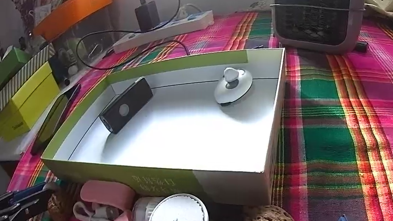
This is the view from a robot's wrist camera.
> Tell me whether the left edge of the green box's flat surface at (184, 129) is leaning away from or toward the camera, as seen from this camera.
away
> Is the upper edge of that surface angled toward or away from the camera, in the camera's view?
away
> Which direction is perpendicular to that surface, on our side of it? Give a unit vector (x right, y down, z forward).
x=-0.31, y=-0.77, z=-0.56
